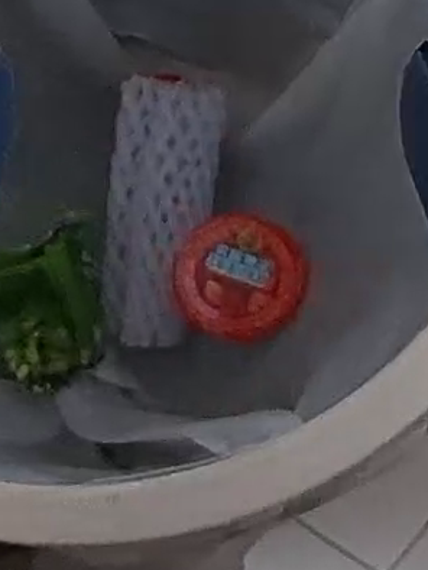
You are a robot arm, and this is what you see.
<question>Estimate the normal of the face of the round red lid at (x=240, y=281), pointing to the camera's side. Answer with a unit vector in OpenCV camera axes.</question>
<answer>x=-0.23, y=-0.16, z=-0.96</answer>
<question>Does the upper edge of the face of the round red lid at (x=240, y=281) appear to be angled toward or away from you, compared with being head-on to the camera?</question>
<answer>away from me</answer>
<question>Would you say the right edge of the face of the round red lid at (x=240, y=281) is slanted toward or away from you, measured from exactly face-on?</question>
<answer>toward me</answer>
